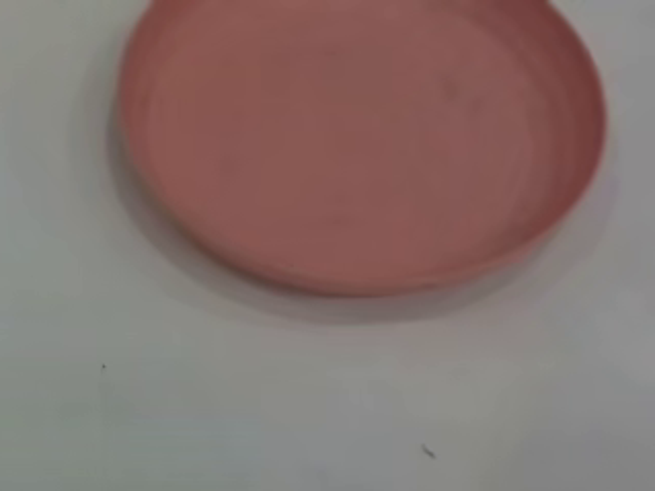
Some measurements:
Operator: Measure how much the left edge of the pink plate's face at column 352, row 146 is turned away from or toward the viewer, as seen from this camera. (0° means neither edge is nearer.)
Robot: 13 deg toward
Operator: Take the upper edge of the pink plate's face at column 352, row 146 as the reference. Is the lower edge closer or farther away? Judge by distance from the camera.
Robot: closer
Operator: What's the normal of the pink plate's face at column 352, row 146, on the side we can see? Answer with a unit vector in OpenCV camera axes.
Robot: x=0.16, y=-0.59, z=-0.79
